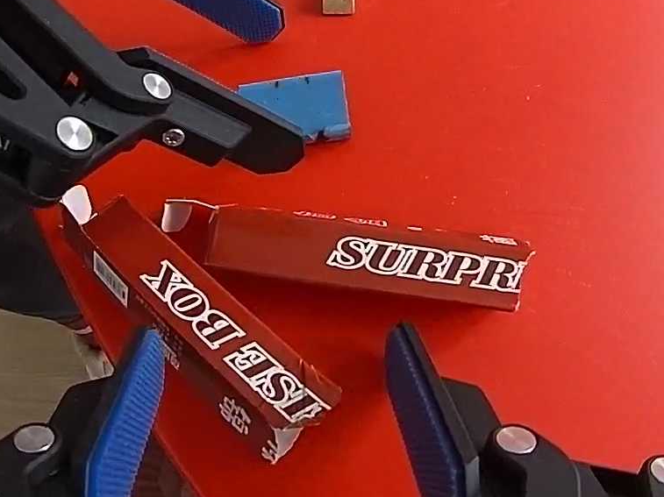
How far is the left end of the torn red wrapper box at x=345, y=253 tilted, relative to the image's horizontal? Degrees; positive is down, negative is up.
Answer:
-8
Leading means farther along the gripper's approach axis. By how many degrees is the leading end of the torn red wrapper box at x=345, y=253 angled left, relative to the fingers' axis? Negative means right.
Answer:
74
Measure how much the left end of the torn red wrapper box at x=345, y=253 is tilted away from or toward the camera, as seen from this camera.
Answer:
Away by 7°.
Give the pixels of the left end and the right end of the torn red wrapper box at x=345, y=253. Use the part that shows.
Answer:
x=161, y=225 and x=528, y=278
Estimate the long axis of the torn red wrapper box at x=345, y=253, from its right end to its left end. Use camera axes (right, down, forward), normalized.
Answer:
x=-0.98, y=-0.14, z=0.13
